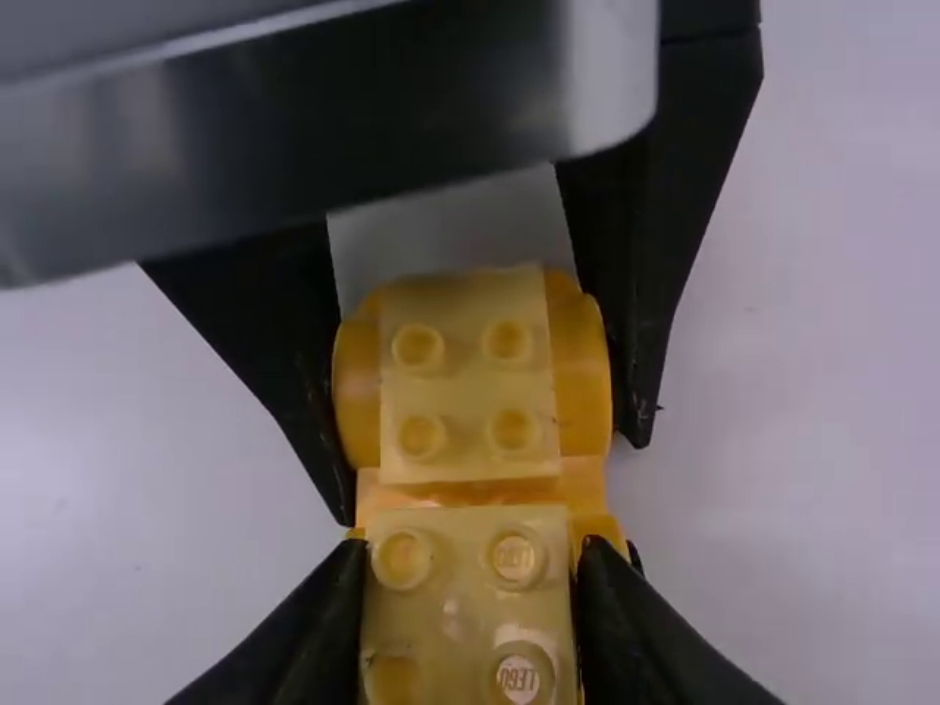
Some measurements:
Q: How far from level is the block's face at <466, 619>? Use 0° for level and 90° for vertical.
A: 2°
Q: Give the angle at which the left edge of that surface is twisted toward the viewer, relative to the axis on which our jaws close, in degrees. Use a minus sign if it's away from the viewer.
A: -5
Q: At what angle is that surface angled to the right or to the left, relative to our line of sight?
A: 6° left
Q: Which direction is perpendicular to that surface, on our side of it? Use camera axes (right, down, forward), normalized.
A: (-0.10, -0.36, -0.93)
